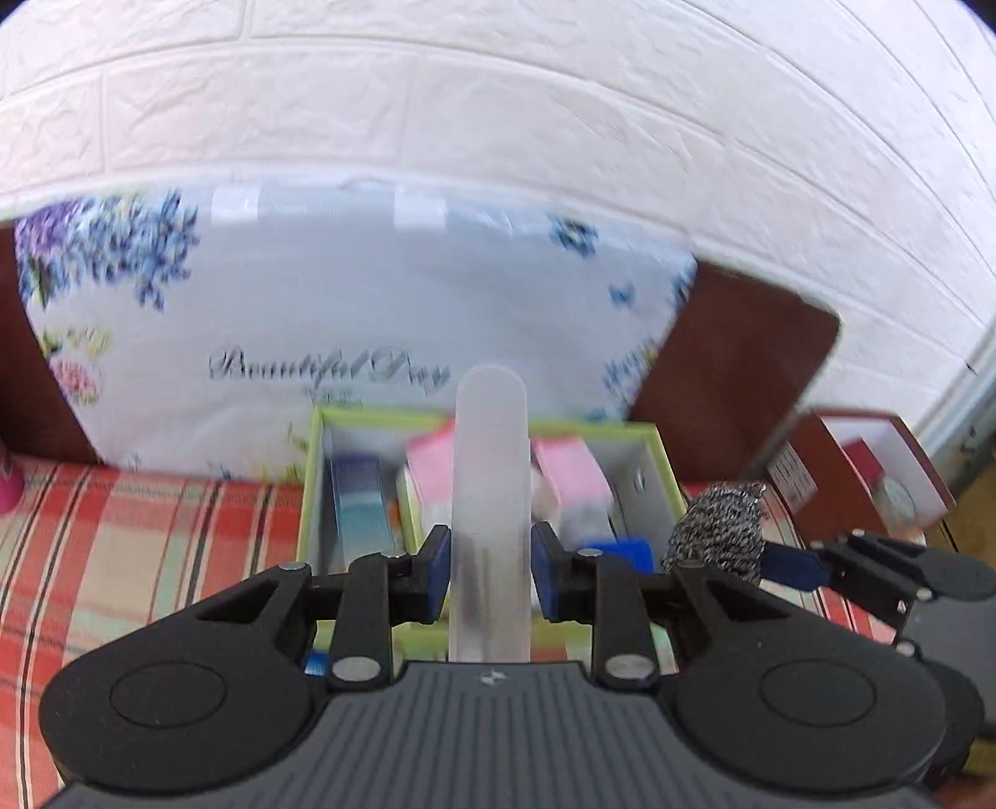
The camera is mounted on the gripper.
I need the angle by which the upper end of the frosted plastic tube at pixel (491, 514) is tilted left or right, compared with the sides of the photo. 0 degrees
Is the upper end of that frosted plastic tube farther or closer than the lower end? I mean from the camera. Farther
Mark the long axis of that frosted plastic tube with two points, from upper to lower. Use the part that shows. (491, 364) and (491, 663)
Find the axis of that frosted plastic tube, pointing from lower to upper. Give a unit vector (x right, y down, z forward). x=-0.01, y=-0.90, z=0.43
